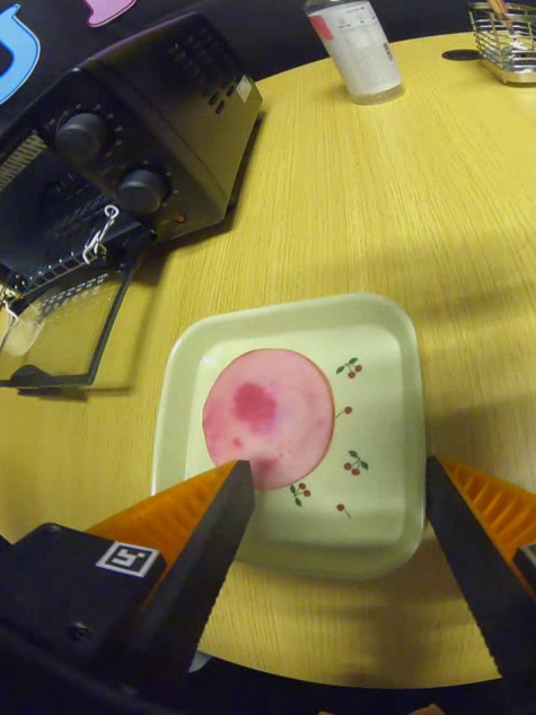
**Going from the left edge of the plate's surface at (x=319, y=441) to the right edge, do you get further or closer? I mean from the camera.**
Closer.

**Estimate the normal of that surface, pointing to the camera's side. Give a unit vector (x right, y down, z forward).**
x=-0.48, y=-0.31, z=-0.82

